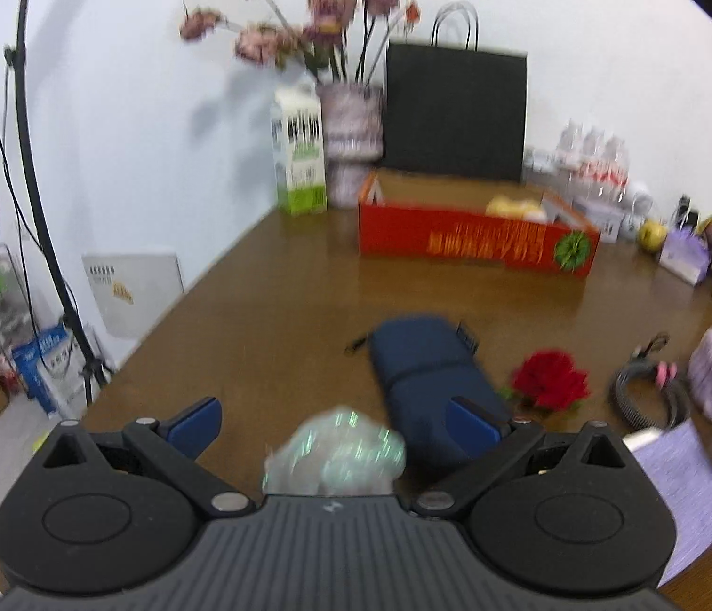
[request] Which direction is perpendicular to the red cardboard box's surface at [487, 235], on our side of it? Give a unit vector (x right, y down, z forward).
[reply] (-0.14, 0.55, -0.83)
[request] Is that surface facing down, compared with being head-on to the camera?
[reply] Yes
